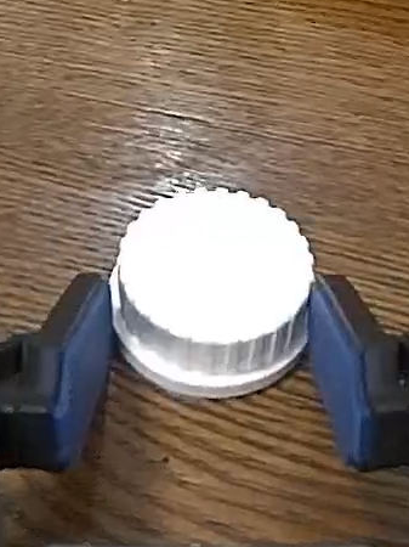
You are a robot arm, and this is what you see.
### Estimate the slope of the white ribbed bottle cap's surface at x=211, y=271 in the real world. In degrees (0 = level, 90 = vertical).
1 degree.

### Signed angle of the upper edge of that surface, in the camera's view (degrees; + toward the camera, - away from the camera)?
-38

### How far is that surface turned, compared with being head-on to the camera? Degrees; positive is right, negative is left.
3

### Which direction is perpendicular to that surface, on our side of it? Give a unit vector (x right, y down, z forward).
[0.04, -0.61, -0.79]

